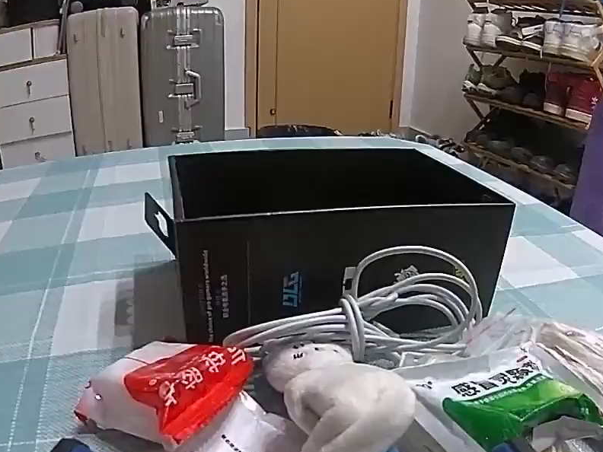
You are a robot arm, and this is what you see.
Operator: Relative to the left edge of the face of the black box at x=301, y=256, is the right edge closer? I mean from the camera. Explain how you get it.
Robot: Normal (right, down, forward): x=0.29, y=0.37, z=-0.89
Result: no
